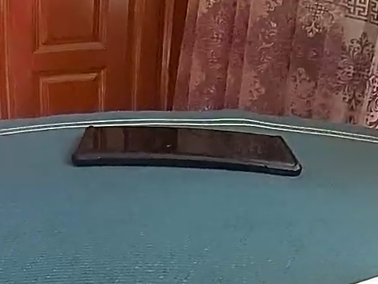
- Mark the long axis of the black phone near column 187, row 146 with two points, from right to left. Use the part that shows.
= column 302, row 157 and column 72, row 146
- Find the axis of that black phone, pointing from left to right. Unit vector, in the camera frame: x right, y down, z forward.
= x=0.99, y=0.06, z=0.11
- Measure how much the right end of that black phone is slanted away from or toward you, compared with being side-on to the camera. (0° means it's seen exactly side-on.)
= 7° away
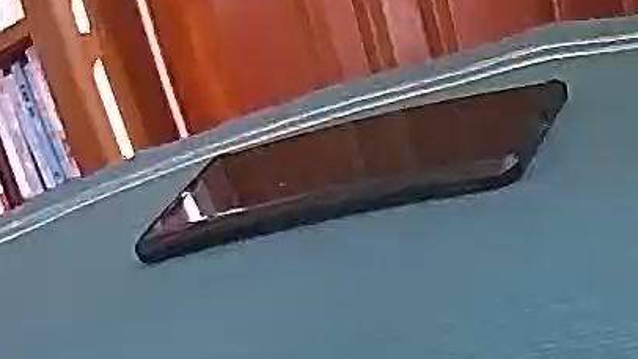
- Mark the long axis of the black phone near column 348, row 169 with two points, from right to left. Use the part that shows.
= column 570, row 121 and column 133, row 236
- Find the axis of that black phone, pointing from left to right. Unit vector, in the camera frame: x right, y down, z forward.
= x=0.87, y=-0.20, z=-0.44
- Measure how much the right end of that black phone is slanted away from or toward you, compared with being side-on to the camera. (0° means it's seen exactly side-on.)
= 26° toward
